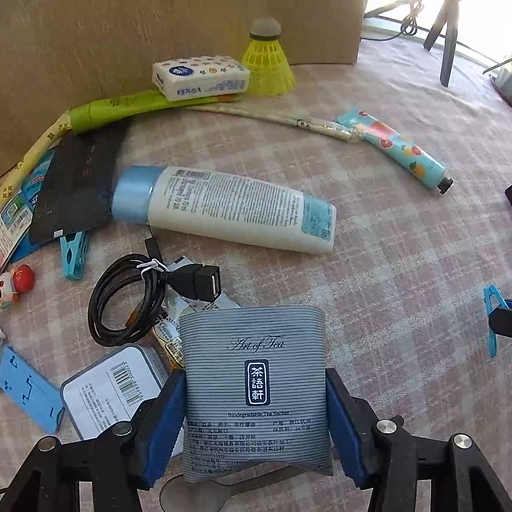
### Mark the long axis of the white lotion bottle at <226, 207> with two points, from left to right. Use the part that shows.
<113, 191> and <336, 233>

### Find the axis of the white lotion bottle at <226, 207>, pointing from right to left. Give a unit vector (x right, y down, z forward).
[-0.98, -0.22, -0.01]

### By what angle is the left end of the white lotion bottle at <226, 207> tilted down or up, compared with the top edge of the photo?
up by 11 degrees

